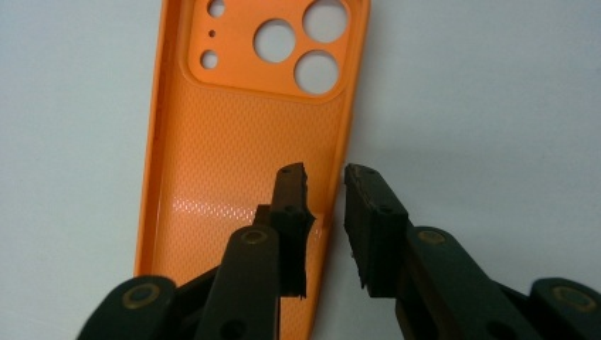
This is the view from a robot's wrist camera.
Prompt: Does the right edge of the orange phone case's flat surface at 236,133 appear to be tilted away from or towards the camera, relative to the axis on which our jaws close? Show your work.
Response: Normal (right, down, forward): [-0.16, 0.08, -0.98]
Line between the fingertips: [1.00, 0.01, 0.01]
Result: towards

